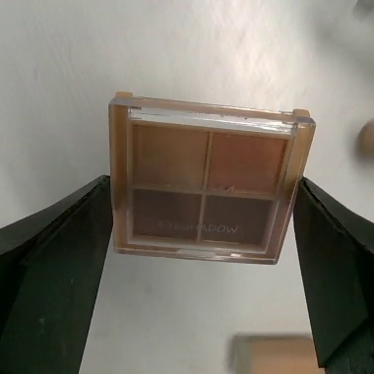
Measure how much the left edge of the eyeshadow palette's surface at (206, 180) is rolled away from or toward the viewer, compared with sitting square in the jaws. toward the viewer by 1 degree
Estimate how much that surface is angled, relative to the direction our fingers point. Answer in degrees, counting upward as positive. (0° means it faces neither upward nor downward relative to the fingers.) 22
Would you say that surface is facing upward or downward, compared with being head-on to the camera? downward
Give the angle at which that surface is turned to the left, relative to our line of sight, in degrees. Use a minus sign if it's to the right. 2
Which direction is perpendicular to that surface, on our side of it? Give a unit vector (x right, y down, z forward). [-0.06, 0.58, -0.81]
